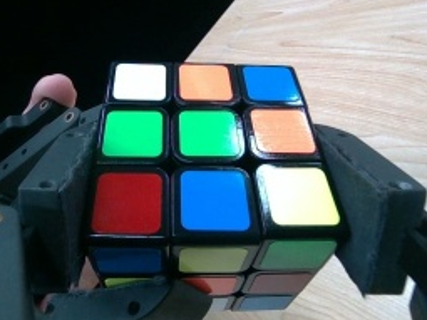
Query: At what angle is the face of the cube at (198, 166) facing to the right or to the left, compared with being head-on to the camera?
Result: right by 8°
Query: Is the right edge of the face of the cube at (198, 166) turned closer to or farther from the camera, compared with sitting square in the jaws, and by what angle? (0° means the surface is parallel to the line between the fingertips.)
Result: farther by 3°
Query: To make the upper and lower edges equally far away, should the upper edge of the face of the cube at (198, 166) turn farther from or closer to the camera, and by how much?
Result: turn it closer to the camera by 33°
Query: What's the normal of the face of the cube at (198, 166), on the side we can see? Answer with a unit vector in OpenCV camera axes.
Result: [0.14, -0.56, -0.82]
